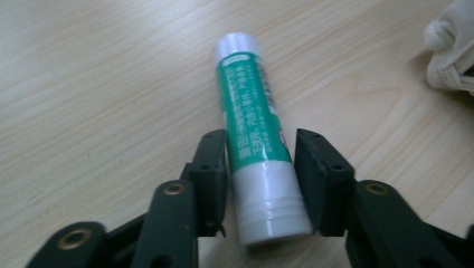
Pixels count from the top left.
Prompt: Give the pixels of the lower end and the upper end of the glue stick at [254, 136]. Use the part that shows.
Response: [275, 241] and [234, 32]

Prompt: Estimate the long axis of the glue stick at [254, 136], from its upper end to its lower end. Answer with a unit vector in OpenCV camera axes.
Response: [0.14, 0.88, -0.44]

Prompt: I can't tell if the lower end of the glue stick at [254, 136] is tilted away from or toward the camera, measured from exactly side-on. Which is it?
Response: Toward

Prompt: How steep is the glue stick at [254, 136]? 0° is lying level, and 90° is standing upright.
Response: 0 degrees

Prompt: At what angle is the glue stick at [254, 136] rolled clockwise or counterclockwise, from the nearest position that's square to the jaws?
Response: 11 degrees counterclockwise

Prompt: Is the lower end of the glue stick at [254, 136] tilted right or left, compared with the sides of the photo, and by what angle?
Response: 11 degrees right

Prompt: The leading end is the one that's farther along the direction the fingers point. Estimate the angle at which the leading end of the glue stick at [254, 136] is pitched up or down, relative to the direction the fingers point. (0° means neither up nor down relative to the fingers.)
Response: 46 degrees up

